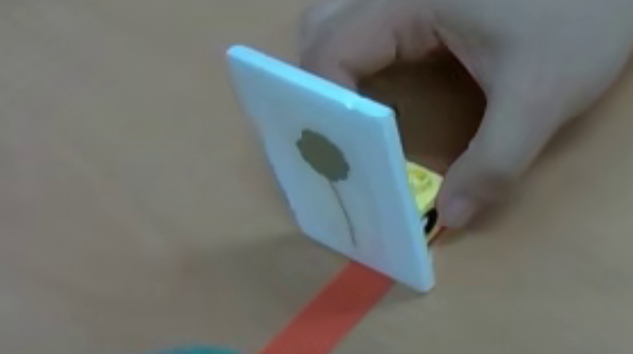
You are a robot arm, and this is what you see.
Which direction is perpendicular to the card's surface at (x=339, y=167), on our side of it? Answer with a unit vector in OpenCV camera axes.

(-0.60, 0.66, -0.44)

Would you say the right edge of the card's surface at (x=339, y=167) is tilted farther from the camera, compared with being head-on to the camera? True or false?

false

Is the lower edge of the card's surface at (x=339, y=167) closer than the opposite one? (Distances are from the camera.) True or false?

false

